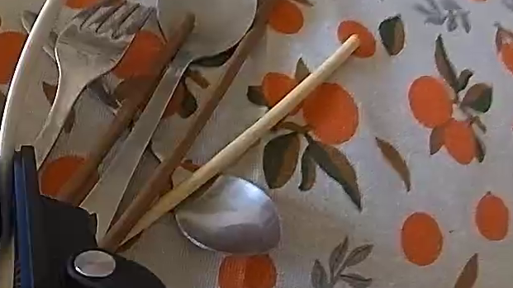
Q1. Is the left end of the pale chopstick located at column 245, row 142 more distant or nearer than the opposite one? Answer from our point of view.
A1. Nearer

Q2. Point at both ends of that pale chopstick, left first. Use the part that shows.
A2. column 122, row 236 and column 358, row 37

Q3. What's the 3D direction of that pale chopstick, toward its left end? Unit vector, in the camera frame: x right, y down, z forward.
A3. [-0.68, 0.56, -0.48]

